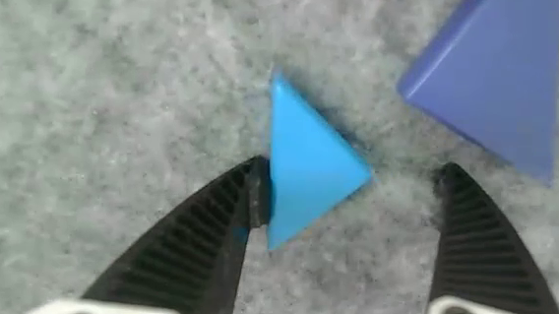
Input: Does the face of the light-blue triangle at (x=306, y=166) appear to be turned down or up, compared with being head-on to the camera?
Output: down
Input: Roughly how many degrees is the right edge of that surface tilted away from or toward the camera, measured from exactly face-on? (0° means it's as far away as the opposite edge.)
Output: 1° toward the camera
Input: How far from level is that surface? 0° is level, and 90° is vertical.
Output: 5°
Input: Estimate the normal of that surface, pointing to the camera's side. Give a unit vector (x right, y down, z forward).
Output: x=-0.06, y=0.57, z=-0.82
